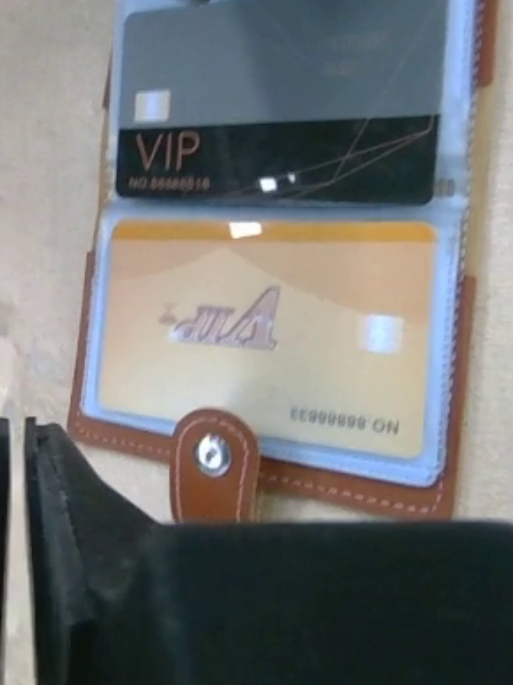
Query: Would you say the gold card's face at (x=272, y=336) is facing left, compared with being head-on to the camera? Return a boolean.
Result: True
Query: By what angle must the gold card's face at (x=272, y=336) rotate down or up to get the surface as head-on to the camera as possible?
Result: Turn it 2° down
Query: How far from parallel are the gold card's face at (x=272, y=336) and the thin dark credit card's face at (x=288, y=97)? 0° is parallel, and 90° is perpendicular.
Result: 5°
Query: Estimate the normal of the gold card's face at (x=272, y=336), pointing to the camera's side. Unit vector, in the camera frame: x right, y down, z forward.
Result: (-0.36, -0.02, -0.93)
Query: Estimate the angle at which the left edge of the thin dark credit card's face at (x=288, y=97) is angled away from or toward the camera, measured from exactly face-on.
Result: 20° away
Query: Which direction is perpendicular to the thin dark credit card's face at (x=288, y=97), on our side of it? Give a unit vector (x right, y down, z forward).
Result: (-0.36, 0.06, -0.93)
